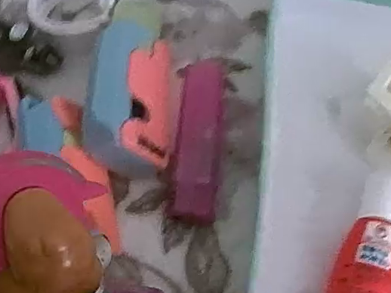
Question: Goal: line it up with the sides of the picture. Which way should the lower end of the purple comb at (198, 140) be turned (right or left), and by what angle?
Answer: turn it right by 5°

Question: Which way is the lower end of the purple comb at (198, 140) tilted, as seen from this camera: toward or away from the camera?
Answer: toward

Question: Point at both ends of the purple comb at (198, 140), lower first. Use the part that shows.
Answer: (190, 223) and (204, 58)

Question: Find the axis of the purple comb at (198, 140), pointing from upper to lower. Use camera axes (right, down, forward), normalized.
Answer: (-0.08, 0.85, -0.52)

